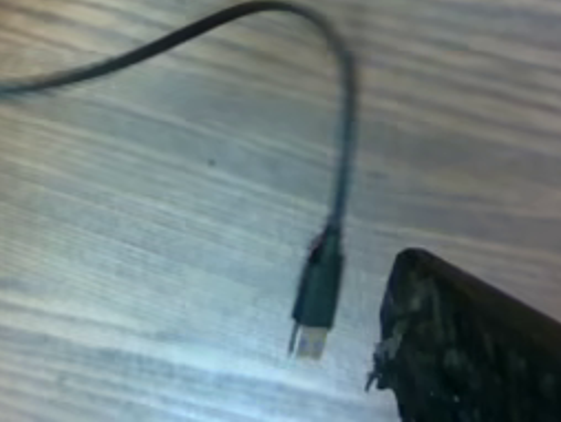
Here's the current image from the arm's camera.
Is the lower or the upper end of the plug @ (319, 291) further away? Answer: lower
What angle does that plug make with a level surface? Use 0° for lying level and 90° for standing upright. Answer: 1 deg
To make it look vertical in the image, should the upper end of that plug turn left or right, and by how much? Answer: turn it left by 13 deg
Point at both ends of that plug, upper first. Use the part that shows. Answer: (334, 225) and (303, 359)
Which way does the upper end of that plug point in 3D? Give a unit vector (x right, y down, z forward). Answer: x=0.22, y=-0.89, z=-0.39
